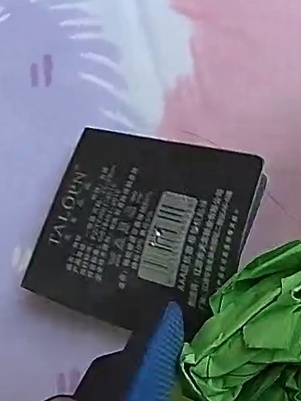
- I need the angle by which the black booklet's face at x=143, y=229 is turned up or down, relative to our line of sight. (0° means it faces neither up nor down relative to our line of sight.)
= Up by 12 degrees
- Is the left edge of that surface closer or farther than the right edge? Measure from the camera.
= Farther
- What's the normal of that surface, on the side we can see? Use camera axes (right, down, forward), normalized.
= [-0.47, -0.23, -0.85]
